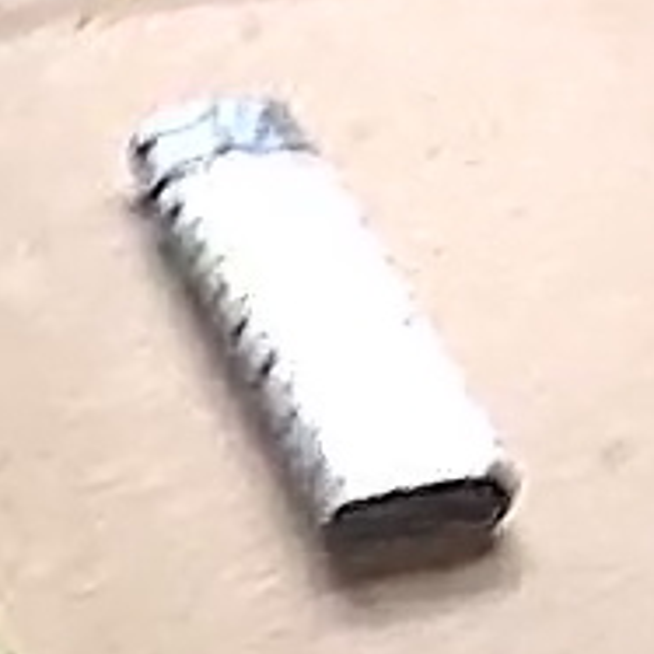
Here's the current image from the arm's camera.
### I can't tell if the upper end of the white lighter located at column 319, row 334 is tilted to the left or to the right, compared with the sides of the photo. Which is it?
left

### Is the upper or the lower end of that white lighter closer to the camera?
lower

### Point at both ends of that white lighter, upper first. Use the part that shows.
column 181, row 104 and column 447, row 571

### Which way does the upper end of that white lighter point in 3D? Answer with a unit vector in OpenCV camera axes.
x=-0.32, y=-0.59, z=0.74

